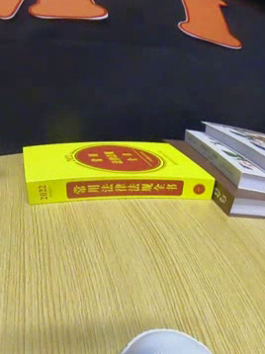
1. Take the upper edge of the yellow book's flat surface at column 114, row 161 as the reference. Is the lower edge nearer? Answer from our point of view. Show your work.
Normal (right, down, forward): (0.08, -0.91, -0.41)
Result: Yes.
